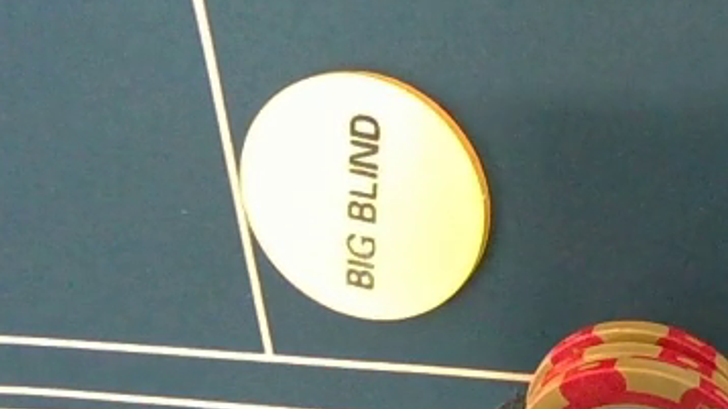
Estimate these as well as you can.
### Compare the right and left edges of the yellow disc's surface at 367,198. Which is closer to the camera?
right

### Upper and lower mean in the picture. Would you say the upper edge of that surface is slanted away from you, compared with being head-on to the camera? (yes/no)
no

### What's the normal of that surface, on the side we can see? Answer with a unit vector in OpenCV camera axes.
(-0.40, 0.28, -0.87)

